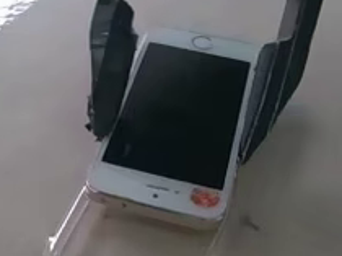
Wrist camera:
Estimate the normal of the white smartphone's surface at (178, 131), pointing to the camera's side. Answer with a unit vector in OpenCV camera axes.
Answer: x=0.06, y=-0.72, z=-0.69
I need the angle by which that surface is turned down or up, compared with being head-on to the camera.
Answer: up by 46°
